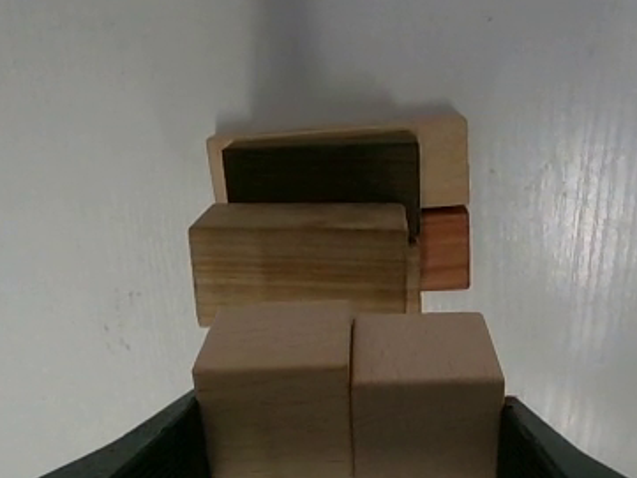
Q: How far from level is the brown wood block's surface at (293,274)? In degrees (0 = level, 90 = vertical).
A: 1°
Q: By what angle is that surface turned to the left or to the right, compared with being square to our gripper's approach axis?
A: right by 1°
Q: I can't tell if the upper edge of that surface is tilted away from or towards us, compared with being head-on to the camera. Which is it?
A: towards
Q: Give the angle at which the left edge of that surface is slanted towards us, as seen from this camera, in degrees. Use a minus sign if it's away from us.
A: -7
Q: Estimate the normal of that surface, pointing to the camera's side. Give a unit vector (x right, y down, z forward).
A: x=-0.09, y=0.26, z=-0.96
